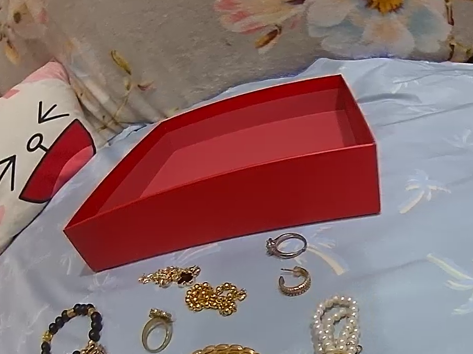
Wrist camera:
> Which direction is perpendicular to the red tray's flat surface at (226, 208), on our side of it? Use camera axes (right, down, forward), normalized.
x=-0.16, y=0.47, z=-0.87
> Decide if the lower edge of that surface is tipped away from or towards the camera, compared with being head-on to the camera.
Away
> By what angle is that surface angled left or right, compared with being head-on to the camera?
Left by 12 degrees
